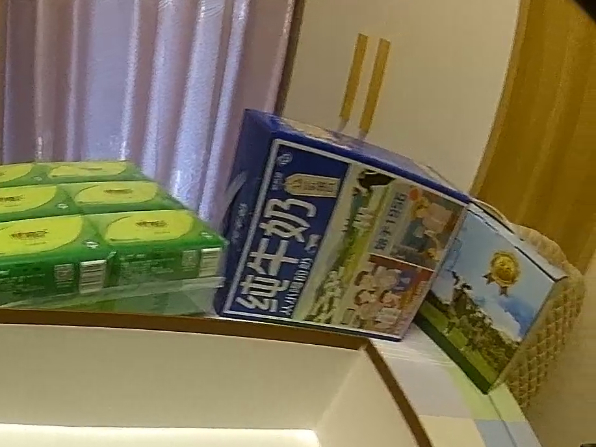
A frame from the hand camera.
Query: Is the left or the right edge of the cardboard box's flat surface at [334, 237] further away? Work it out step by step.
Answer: Normal (right, down, forward): (0.35, 0.46, -0.81)
Result: the right edge
